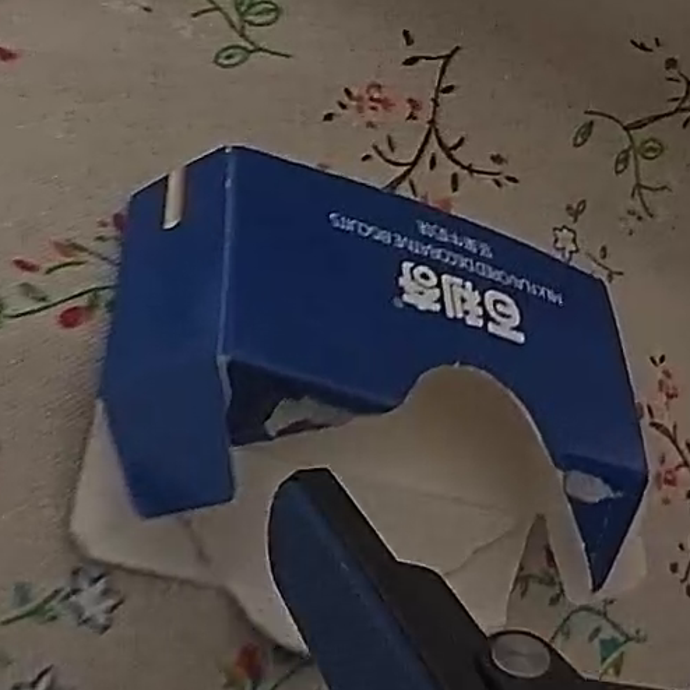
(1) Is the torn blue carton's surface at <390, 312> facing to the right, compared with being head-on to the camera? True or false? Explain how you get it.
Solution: Normal (right, down, forward): (0.46, -0.48, -0.74)
Result: True.
